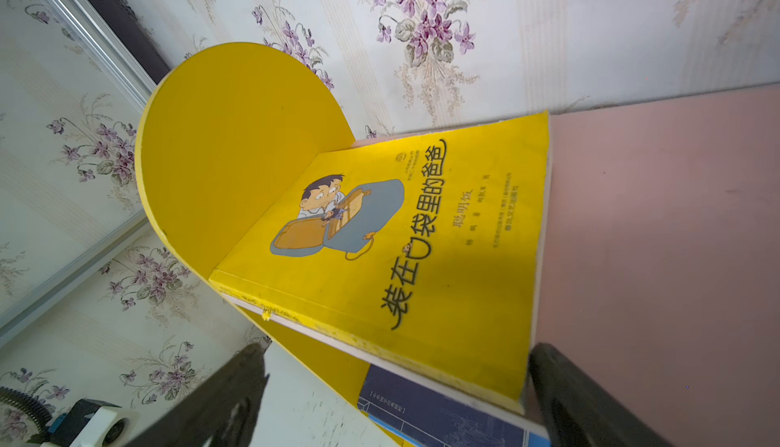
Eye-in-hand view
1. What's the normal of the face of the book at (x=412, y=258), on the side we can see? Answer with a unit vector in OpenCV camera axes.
(-0.40, -0.64, -0.66)
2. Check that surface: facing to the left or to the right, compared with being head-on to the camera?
To the left.
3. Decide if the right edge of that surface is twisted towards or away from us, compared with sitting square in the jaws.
Towards us.
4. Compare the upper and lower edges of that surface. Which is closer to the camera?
The lower edge.
